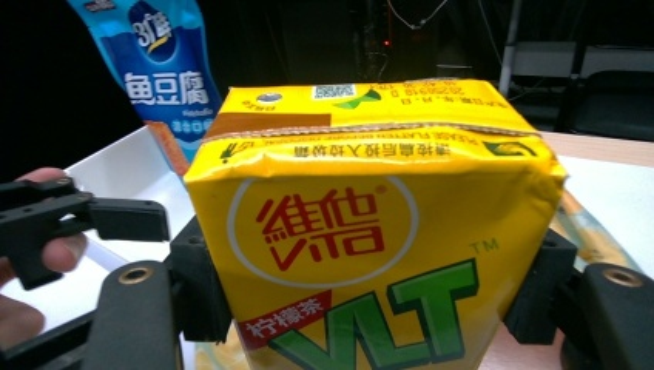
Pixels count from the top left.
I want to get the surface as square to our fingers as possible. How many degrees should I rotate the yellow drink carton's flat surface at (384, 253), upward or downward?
turn it up by 15 degrees
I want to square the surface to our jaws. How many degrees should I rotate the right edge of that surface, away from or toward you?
0 degrees
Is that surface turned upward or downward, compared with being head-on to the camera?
down
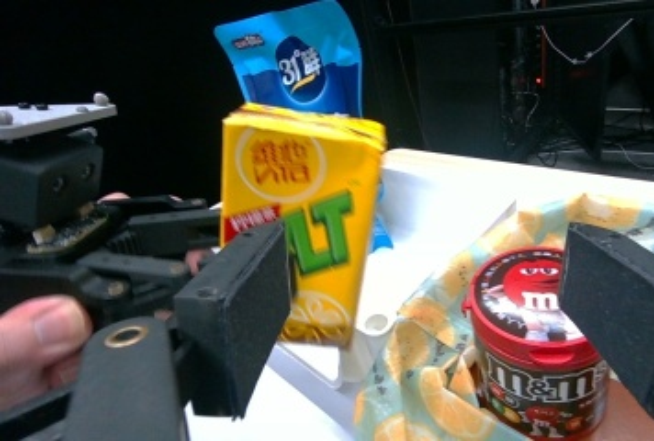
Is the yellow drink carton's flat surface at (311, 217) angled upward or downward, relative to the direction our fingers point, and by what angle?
0 degrees
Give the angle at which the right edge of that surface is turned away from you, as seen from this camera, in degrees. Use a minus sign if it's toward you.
-12
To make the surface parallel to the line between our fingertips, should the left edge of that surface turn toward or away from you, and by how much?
turn it toward me by 2 degrees
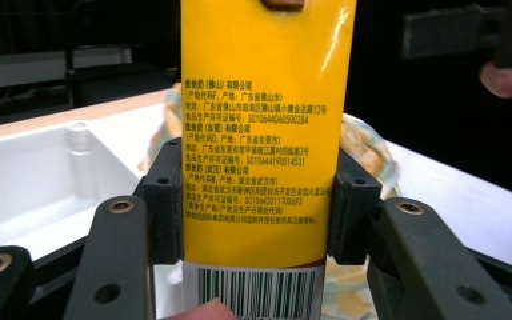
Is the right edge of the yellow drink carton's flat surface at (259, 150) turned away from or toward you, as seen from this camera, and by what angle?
away by 6 degrees
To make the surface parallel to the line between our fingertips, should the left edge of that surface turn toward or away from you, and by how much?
0 degrees
